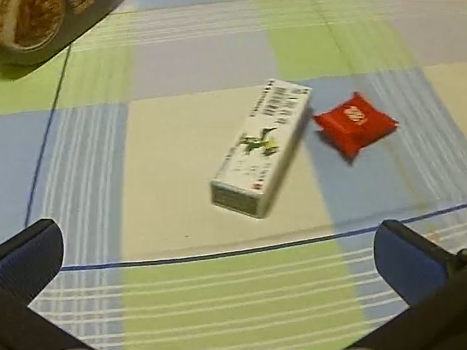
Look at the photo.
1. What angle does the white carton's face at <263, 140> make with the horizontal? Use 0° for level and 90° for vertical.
1 deg.
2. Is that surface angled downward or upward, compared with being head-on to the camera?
Up.
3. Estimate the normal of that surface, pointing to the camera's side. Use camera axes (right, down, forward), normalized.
x=0.01, y=-0.67, z=-0.74
